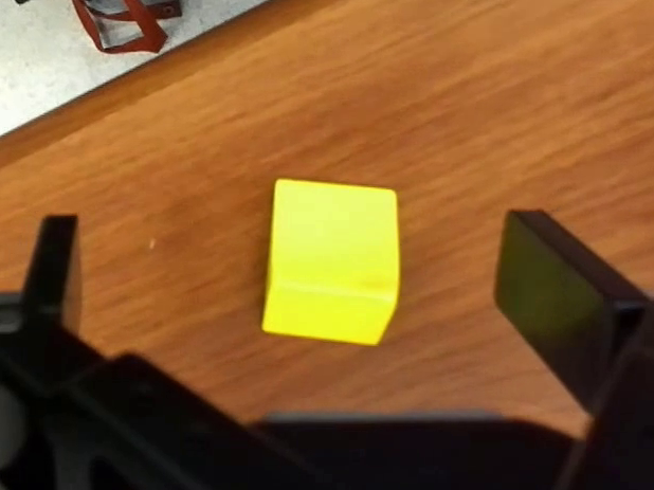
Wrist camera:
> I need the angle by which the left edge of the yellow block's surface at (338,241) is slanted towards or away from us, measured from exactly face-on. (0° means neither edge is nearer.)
5° towards
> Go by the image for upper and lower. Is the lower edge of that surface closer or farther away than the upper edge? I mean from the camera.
closer
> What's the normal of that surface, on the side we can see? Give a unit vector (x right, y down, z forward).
x=0.07, y=-0.40, z=-0.92
